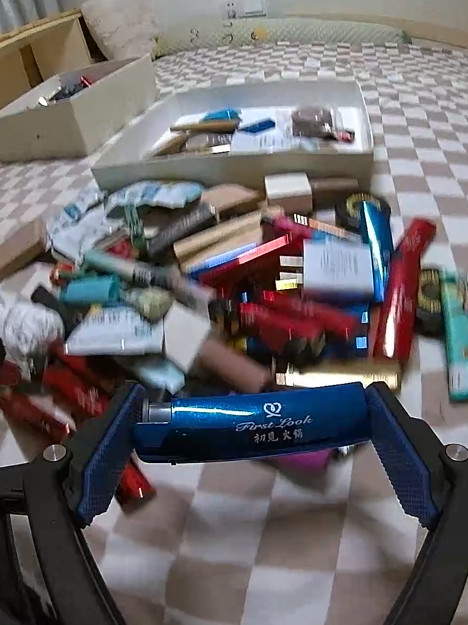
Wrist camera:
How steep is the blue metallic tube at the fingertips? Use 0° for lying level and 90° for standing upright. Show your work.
Ends: right (368, 410); left (133, 434)
Axis, left to right (right, down, forward): (1.00, -0.07, 0.07)
Up: (-0.16, -0.58, -0.80)
Result: 10°

